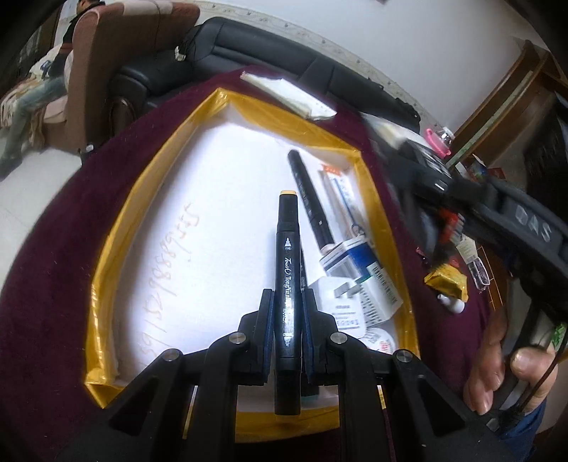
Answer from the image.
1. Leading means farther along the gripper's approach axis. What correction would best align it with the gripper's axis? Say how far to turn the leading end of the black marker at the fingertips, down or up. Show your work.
Ends: upper (288, 191); lower (287, 414)
Axis, lower to upper (right, down, forward): x=0.01, y=-0.84, z=0.54
Fingers: x=-0.01, y=-0.22, z=0.98
Result: turn it 45° down
